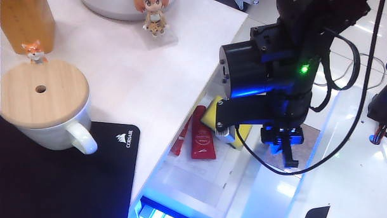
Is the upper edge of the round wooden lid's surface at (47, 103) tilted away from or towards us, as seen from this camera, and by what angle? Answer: 39 degrees away
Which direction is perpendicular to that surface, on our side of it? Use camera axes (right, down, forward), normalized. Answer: x=0.09, y=-0.60, z=-0.80
